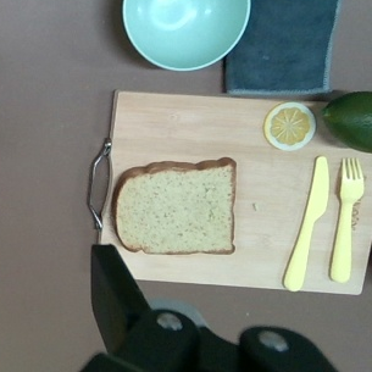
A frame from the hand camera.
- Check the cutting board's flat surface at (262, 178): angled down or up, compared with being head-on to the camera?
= Down
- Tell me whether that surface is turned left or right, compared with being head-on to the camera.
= Right
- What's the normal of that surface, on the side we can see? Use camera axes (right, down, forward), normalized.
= x=0.35, y=0.36, z=-0.87
